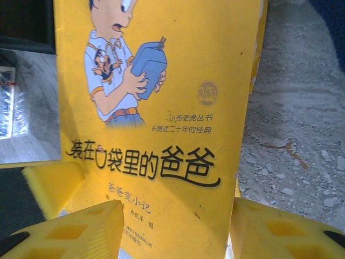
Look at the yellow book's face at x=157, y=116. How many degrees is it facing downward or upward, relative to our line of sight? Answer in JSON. {"direction": "down", "degrees": 4}
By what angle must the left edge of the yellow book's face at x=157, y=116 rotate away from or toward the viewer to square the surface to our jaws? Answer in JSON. {"turn": "toward", "degrees": 35}
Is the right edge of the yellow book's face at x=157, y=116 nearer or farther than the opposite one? Nearer.
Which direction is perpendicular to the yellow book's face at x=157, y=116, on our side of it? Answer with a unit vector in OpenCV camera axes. x=-0.57, y=0.10, z=-0.81
